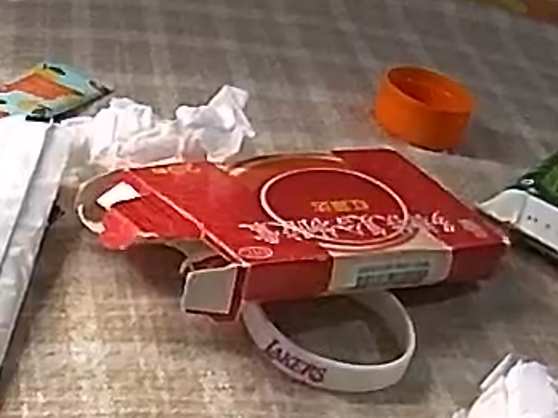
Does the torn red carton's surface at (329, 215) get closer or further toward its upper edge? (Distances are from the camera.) further
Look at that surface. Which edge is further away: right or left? right
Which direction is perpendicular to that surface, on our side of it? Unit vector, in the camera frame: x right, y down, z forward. [0.26, -0.87, -0.41]
